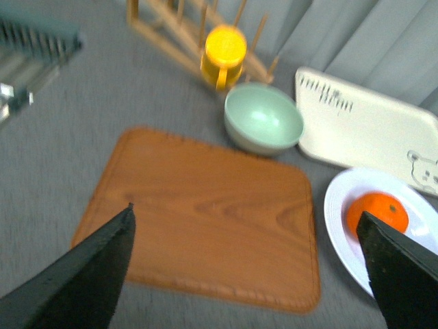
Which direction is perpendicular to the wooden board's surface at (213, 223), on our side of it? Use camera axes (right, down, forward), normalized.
x=0.26, y=-0.58, z=-0.77
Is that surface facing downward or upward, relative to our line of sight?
upward
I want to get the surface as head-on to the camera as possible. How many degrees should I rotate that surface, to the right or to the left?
turn it 15 deg to the left
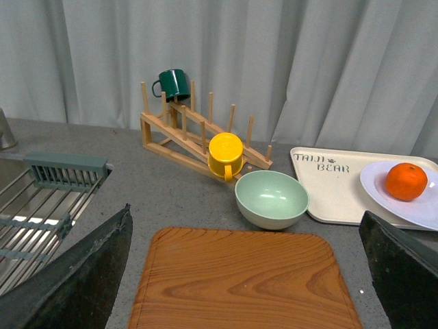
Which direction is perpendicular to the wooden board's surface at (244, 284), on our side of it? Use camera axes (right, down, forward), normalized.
x=0.07, y=-0.83, z=-0.55
